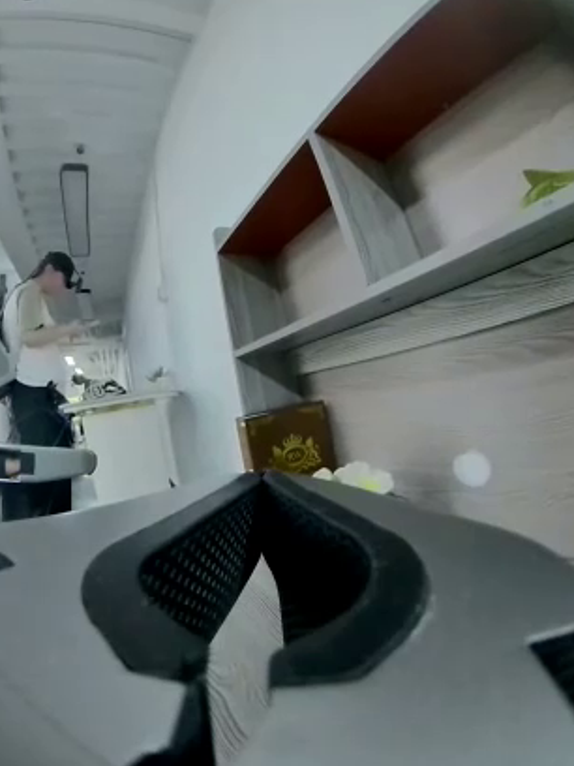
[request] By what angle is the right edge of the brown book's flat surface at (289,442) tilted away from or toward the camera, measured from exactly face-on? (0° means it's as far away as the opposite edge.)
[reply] Away from the camera by 27°.
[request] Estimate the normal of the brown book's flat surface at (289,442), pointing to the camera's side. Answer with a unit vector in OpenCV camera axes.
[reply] (0.44, -0.09, -0.89)
